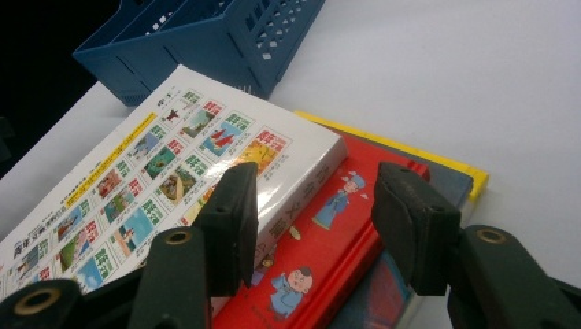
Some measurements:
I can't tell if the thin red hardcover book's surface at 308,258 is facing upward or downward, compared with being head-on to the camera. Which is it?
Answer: up
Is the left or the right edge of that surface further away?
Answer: left
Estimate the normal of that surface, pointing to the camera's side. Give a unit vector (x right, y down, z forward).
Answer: x=-0.36, y=-0.55, z=-0.75
